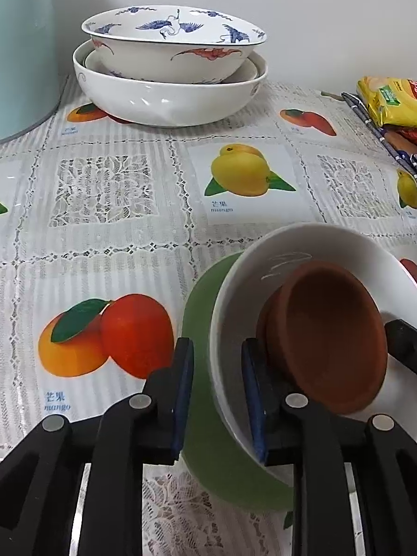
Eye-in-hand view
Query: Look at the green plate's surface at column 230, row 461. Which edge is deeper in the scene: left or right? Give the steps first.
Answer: Normal (right, down, forward): (0.14, -0.36, -0.92)
Result: Right.
